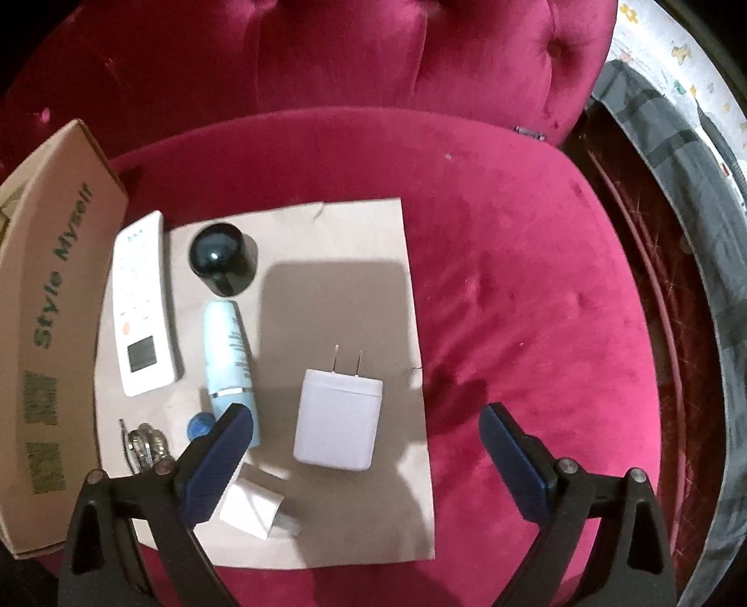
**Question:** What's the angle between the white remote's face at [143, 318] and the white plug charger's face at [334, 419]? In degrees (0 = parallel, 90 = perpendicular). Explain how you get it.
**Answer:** Normal (right, down, forward): [0.11, -0.26, -0.96]
Other normal: [0.07, -0.26, -0.96]
Result: 2 deg.

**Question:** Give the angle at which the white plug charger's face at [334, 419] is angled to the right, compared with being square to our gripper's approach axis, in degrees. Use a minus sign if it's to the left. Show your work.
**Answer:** Normal (right, down, forward): [0.07, -0.26, -0.96]
Fingers: [-0.02, -0.19, 0.98]
Result: 3

